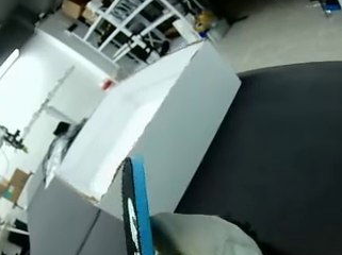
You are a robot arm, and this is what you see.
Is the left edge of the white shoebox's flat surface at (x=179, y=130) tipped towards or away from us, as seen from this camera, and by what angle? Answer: 39° towards
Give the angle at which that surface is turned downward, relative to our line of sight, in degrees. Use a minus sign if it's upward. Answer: -2
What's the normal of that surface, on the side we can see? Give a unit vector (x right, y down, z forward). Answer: (0.61, -0.04, -0.79)
